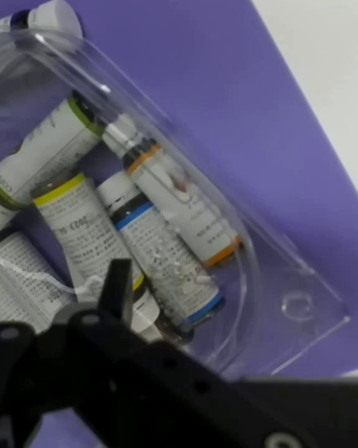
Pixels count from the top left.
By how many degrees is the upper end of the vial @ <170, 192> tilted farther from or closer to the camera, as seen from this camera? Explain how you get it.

Ends: upper <111, 122>; lower <228, 259>
Axis, lower to upper (right, down, forward): (-0.65, -0.76, 0.02)
Result: 5 degrees farther

